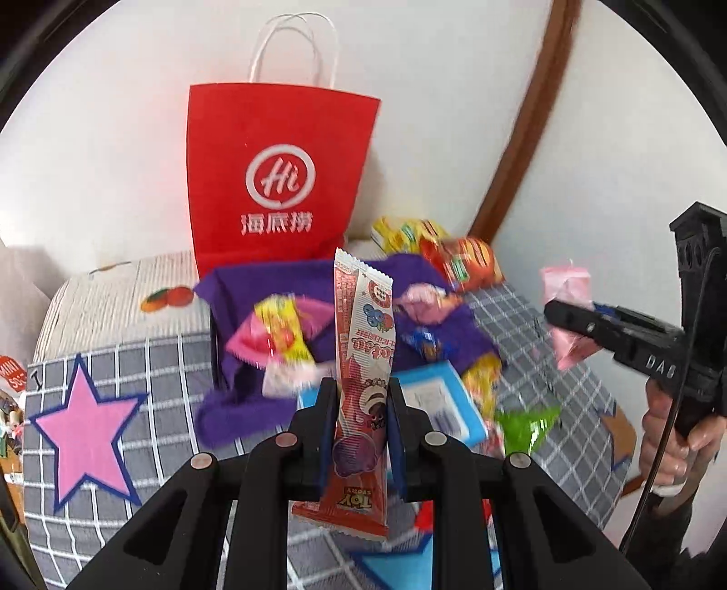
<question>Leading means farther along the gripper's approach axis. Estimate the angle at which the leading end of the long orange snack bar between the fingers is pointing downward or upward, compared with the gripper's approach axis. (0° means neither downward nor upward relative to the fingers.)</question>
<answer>55 deg up.</answer>
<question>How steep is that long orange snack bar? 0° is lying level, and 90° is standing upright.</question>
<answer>26 deg.</answer>
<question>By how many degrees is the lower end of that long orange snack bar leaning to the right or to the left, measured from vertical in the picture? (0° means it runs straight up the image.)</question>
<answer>2 deg left.</answer>
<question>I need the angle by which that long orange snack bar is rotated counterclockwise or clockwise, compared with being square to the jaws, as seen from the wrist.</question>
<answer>2 deg CW.</answer>
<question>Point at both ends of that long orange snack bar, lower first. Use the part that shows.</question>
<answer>(357, 539) and (365, 250)</answer>
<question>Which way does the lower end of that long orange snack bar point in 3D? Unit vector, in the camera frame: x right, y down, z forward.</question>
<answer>(-0.02, 0.91, -0.41)</answer>
